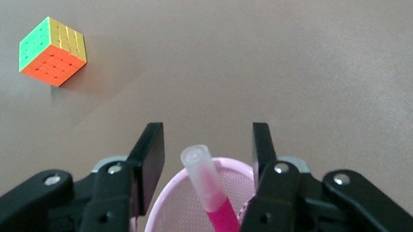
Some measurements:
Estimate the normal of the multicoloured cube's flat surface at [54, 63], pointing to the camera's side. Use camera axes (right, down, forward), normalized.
[0.38, 0.77, -0.51]
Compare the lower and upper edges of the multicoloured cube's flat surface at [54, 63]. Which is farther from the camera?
The lower edge
